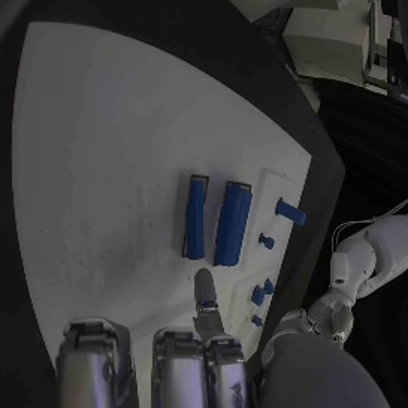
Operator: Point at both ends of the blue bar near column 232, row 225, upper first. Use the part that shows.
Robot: column 240, row 183 and column 224, row 267
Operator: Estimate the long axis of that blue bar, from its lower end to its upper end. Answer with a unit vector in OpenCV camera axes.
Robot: x=0.18, y=-0.97, z=-0.16
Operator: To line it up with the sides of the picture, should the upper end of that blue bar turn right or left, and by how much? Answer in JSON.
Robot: {"turn": "left", "degrees": 11}
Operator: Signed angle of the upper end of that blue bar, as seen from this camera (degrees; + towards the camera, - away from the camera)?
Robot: 13
